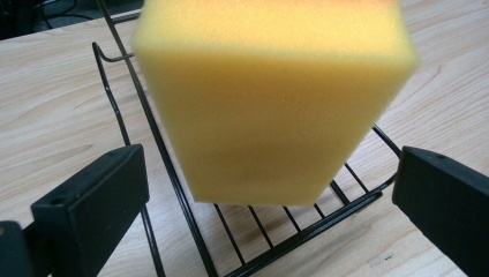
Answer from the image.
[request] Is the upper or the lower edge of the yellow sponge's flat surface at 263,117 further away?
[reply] Lower.
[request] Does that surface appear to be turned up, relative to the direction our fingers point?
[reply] No.
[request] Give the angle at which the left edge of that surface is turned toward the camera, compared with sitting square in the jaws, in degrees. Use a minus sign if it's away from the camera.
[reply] -2
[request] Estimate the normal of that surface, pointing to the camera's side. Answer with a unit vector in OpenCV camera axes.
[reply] x=-0.04, y=0.83, z=-0.55
